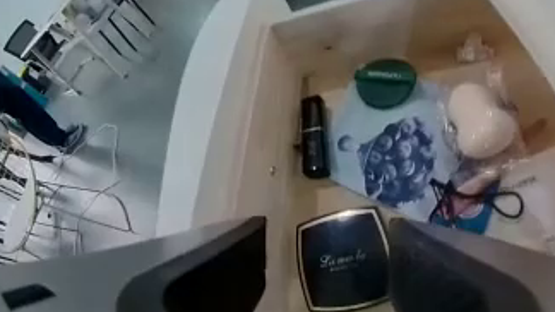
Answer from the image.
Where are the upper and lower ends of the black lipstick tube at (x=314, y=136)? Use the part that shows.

(x=312, y=95) and (x=315, y=179)

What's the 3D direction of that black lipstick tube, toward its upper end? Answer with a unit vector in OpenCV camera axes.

x=0.03, y=-0.93, z=0.36

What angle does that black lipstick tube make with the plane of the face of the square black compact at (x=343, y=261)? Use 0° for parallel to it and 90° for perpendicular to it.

1°

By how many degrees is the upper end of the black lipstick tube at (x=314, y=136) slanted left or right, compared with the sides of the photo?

left by 2°

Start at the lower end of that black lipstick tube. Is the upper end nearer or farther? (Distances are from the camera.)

farther

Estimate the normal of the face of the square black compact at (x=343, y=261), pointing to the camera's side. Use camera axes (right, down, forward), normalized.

x=-0.45, y=-0.35, z=-0.82

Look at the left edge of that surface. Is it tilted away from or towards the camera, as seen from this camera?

away from the camera

